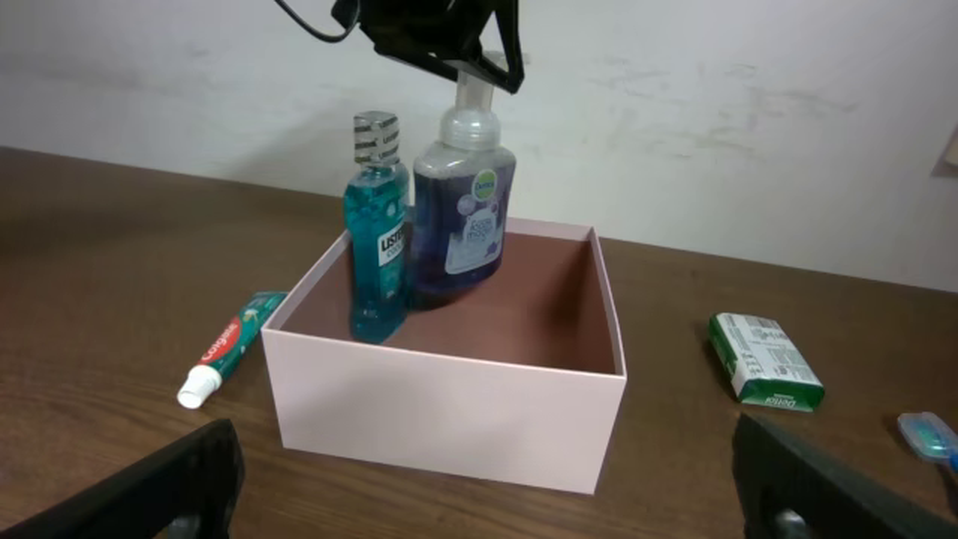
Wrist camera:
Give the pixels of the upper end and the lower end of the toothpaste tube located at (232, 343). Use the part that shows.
(276, 286) and (184, 406)

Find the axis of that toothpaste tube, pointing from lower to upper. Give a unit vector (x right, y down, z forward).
[0.00, -0.46, 0.89]

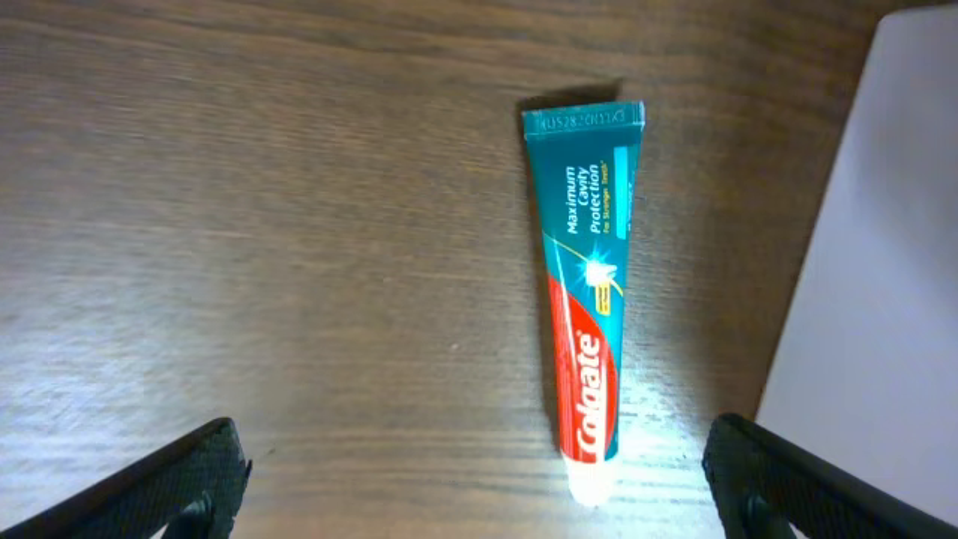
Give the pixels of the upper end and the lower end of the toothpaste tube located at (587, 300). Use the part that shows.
(585, 105) and (588, 505)

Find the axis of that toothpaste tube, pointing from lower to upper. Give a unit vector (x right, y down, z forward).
[-0.08, -0.95, -0.31]

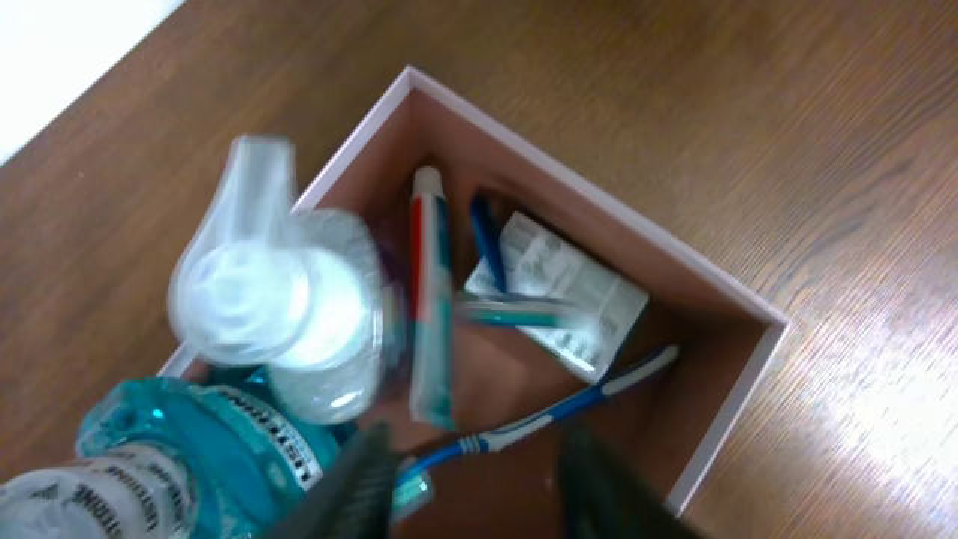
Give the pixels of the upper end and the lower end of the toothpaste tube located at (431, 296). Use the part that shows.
(428, 166) and (435, 430)

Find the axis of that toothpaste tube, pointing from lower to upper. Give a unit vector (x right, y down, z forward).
[-0.06, -0.93, 0.36]

